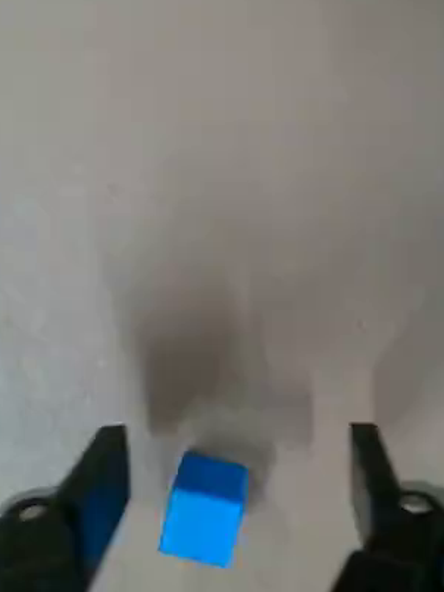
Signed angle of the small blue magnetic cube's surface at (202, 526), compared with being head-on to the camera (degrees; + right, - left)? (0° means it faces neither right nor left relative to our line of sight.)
-6
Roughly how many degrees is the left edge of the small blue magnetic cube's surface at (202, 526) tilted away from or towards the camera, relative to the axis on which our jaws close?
Towards the camera by 2 degrees.
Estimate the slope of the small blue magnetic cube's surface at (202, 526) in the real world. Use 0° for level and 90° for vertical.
4 degrees.
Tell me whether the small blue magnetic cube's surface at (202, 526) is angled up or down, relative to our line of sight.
Down.
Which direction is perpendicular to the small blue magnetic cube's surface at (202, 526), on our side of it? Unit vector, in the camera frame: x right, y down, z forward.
(-0.06, 0.16, -0.99)
